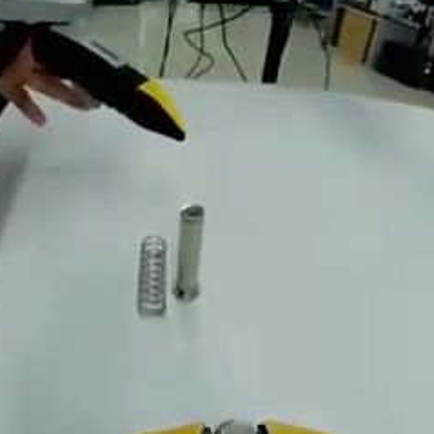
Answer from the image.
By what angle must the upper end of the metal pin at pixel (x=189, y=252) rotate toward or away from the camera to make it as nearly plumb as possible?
Turn it 2 degrees away from the camera.
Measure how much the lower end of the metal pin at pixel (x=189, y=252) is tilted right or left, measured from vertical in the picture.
4 degrees left.
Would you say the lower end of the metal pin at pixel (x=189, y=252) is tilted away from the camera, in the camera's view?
Yes.
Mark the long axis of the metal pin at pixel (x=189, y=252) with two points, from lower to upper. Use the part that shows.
(x=186, y=300) and (x=192, y=203)
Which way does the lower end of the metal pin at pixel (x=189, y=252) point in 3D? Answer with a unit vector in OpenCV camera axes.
[-0.10, 0.79, 0.61]
